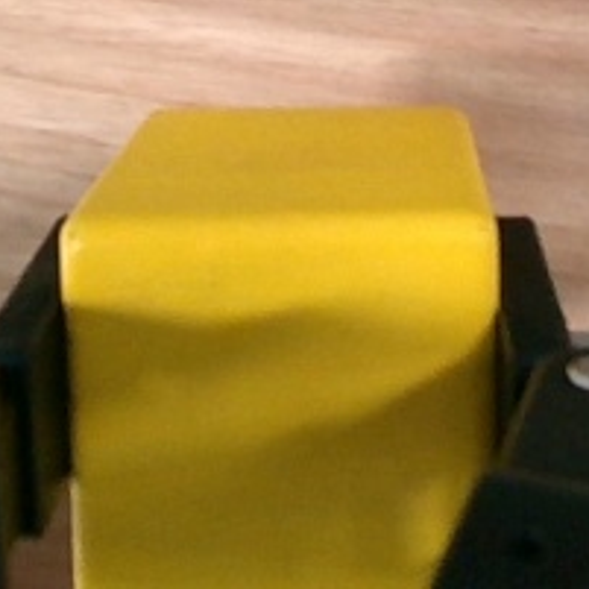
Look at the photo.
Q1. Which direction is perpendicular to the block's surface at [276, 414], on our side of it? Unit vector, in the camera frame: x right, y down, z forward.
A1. [0.01, 0.49, -0.87]

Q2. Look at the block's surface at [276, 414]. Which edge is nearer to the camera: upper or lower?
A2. The upper edge

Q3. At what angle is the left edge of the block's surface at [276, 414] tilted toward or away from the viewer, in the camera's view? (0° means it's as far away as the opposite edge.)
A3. 0 deg

